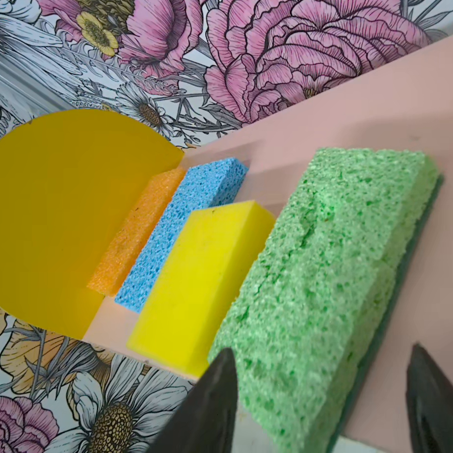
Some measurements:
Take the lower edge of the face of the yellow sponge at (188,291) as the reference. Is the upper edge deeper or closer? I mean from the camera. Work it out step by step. Normal (right, down, forward): x=-0.74, y=-0.47, z=-0.48
Result: deeper
